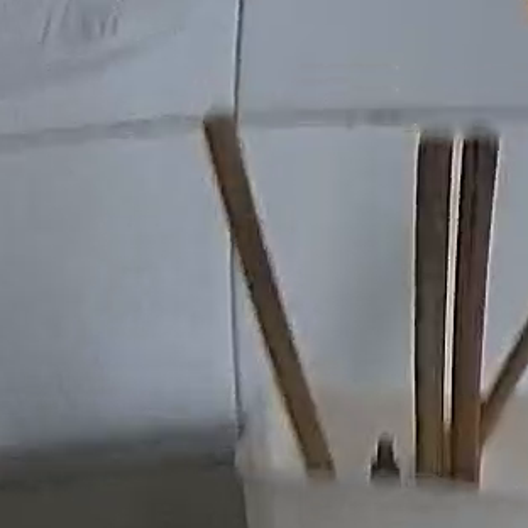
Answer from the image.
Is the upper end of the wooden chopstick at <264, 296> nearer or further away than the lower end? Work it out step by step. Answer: Ends: upper <214, 113>; lower <324, 477>
Axis, lower to upper (right, down, forward): (-0.27, -0.85, -0.45)
Result: Nearer.
